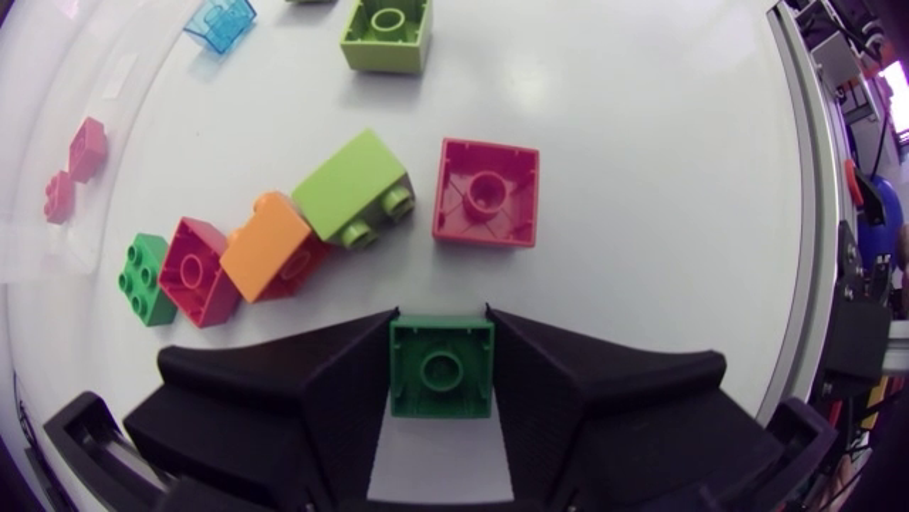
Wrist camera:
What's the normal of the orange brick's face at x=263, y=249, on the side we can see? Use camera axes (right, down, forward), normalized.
(0.06, -0.04, -1.00)
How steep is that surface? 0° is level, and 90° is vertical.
1°.
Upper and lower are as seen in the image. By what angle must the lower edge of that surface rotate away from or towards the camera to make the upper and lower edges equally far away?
Turn it away from the camera by 4°.
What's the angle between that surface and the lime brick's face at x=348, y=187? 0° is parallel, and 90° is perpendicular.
1°.
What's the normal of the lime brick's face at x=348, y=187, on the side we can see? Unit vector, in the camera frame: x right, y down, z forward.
(0.05, -0.04, -1.00)
